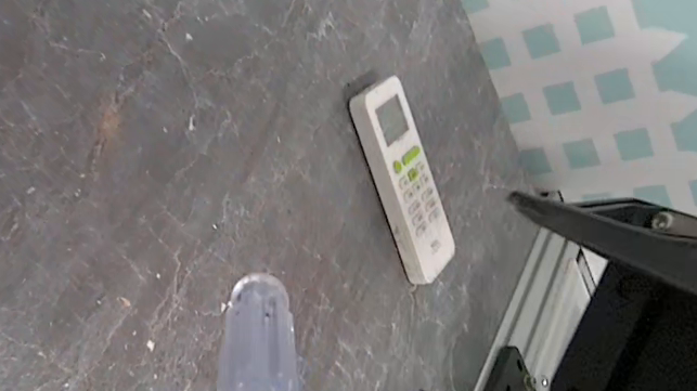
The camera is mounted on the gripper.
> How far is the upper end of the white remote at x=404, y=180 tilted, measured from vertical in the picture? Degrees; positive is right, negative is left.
-19
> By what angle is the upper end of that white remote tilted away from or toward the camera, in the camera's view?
Toward by 14 degrees
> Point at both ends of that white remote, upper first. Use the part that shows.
x=371, y=83 and x=438, y=280
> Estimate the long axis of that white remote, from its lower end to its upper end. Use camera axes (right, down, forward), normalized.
[-0.34, -0.91, -0.24]
